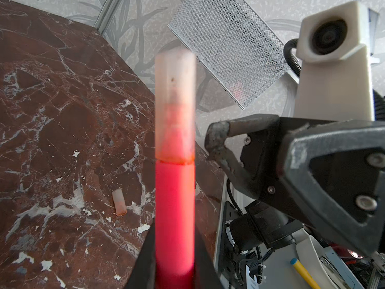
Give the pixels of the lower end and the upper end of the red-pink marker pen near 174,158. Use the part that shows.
175,288 and 174,49

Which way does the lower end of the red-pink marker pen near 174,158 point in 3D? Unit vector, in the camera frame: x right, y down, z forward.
x=0.00, y=0.99, z=0.13

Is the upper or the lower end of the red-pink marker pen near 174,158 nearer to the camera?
The upper end.

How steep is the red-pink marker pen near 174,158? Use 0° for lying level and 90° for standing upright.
41°.

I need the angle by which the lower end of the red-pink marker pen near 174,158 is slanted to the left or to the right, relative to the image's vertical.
0°.

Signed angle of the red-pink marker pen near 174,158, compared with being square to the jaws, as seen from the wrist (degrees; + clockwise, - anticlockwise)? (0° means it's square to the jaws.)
0

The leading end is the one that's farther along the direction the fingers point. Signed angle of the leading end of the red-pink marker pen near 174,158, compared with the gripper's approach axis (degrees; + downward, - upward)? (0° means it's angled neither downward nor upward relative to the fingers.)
-67

